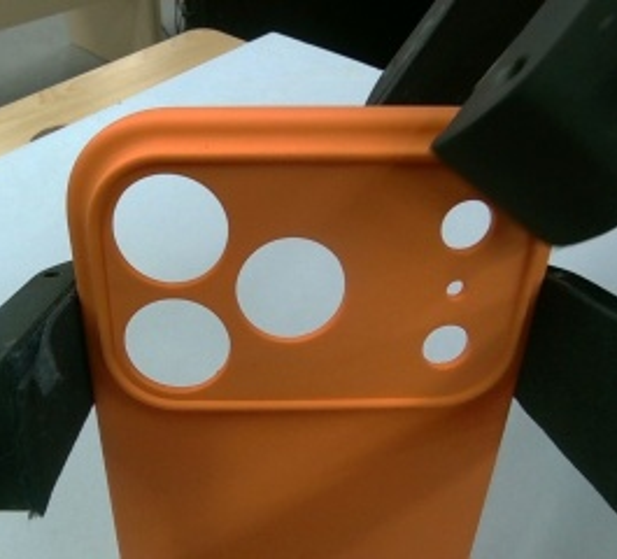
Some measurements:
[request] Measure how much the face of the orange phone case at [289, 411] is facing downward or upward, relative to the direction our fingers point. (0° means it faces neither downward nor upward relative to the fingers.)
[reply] downward by 4°
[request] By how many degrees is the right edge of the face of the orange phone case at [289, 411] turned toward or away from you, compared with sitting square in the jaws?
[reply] away from me by 1°
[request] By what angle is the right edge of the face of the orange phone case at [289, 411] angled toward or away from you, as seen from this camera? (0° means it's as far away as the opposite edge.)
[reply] away from me by 6°
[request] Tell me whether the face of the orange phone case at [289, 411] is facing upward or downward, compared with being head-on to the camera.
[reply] downward
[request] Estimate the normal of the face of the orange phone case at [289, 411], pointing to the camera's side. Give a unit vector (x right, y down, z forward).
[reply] (0.13, 0.36, -0.92)
